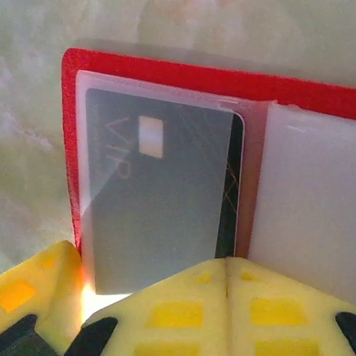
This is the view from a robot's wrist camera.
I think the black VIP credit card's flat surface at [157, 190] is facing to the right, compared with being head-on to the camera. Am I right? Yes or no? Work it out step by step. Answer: Normal (right, down, forward): x=-0.59, y=0.30, z=-0.75
Result: No
